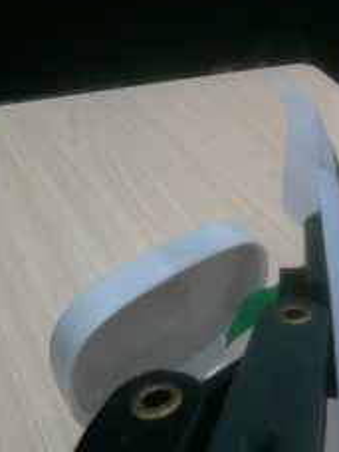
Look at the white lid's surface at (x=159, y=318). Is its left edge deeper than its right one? no
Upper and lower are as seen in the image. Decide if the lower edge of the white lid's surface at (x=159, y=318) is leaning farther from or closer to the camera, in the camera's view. farther
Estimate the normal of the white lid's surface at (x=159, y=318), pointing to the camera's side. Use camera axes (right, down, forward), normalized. [0.55, 0.67, -0.50]
